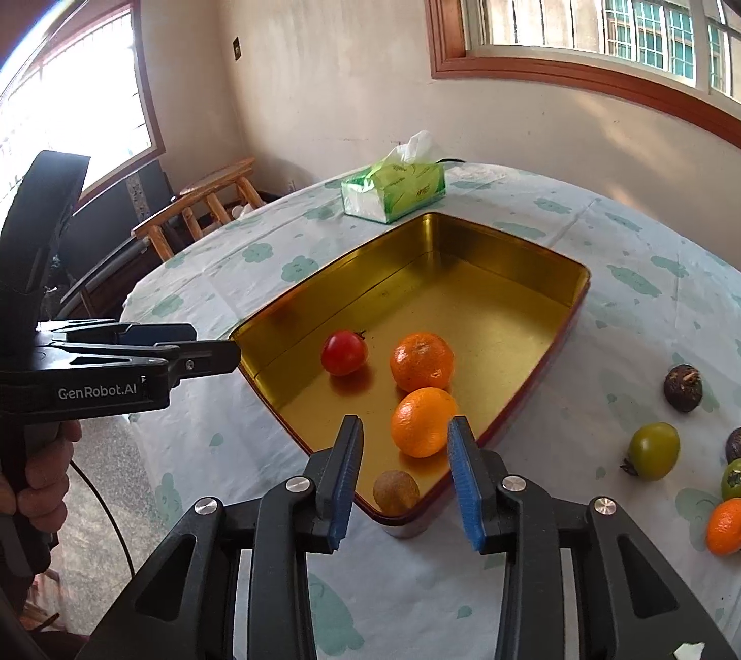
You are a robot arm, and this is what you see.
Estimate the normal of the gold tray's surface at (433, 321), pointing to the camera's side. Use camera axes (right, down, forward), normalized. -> (-0.16, -0.70, -0.69)
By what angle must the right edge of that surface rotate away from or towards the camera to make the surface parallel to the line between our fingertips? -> turn it away from the camera by 5°
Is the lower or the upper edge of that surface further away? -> the upper edge
